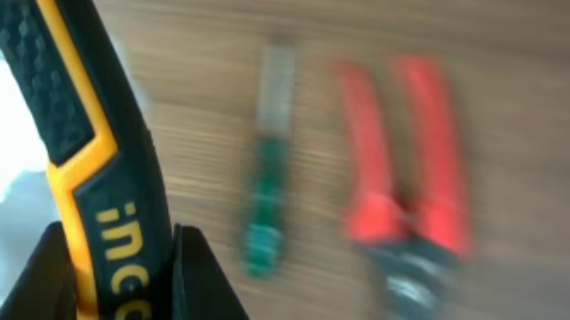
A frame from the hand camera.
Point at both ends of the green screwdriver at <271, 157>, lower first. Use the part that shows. <262, 278> and <279, 43>
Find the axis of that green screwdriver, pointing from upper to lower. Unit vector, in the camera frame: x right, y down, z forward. x=-0.09, y=0.99, z=-0.04
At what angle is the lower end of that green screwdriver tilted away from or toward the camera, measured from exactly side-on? toward by 3°
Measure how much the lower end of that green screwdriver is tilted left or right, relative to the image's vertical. left by 4°
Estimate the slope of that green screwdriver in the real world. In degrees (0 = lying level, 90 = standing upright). 0°
